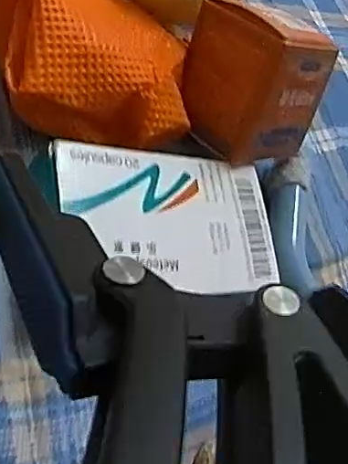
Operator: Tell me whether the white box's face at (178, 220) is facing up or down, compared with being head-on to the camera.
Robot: up
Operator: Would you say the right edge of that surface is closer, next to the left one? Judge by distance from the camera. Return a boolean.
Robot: false
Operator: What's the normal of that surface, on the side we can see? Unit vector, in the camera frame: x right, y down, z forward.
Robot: (0.60, -0.36, -0.71)
